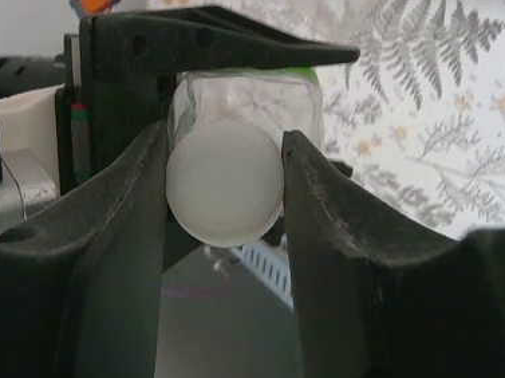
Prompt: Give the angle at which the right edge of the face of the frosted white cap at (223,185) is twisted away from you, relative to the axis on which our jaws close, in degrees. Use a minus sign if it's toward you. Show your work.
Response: Normal (right, down, forward): (0.10, 0.15, -0.98)
Line between the fingertips: (1.00, 0.00, 0.03)
Result: 4

